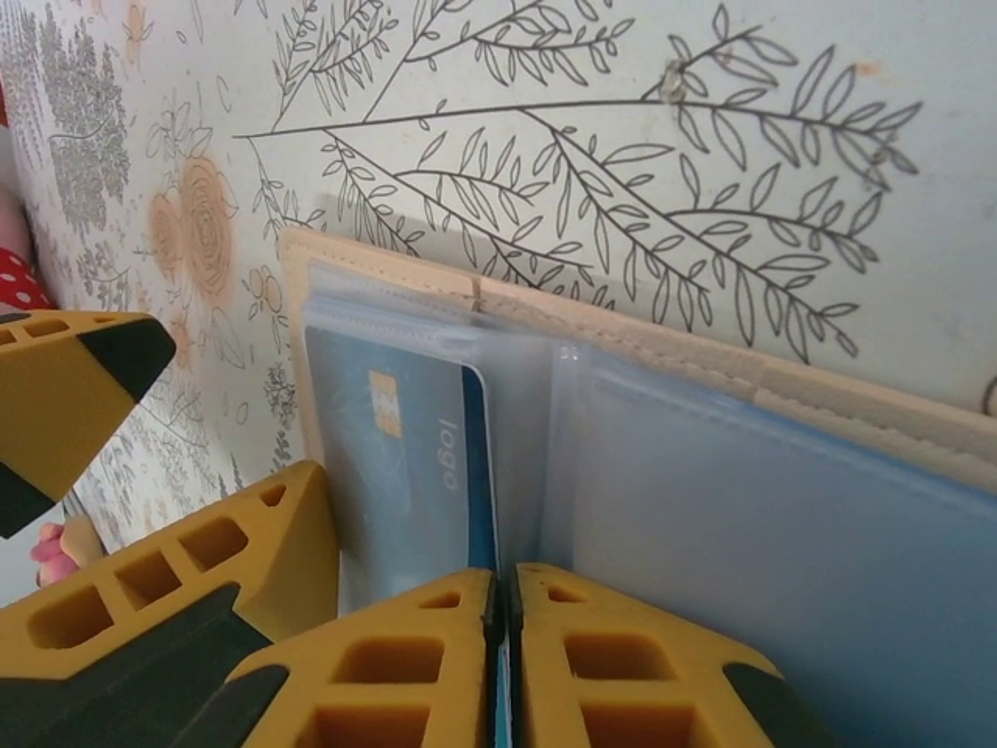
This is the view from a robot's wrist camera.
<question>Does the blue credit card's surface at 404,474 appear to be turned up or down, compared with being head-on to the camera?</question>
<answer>Down.</answer>
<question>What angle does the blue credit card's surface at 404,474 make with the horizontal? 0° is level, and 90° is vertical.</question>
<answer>4 deg.</answer>
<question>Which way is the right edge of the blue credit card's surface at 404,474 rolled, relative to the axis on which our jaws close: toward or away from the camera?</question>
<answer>Toward.</answer>
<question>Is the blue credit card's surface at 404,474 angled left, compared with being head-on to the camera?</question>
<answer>Yes.</answer>
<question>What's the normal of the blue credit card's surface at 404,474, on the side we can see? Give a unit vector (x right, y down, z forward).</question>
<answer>x=-0.71, y=0.24, z=-0.67</answer>
